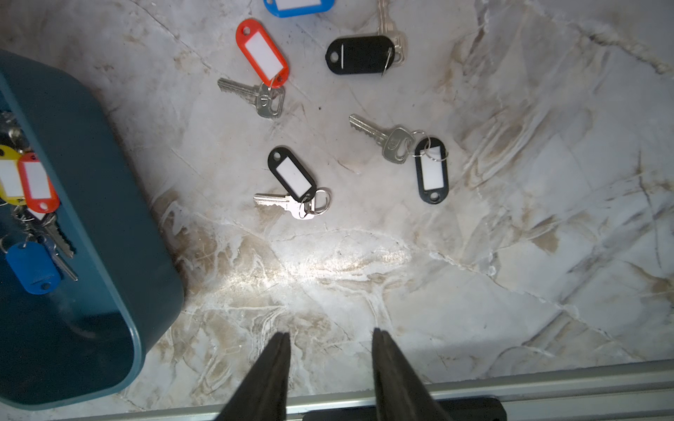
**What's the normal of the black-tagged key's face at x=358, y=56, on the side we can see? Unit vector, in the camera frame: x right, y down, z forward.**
(-0.17, 0.22, -0.96)

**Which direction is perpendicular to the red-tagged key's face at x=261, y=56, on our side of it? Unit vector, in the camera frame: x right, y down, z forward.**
(-0.07, 0.21, -0.98)

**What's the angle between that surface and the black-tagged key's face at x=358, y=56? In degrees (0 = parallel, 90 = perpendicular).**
6 deg

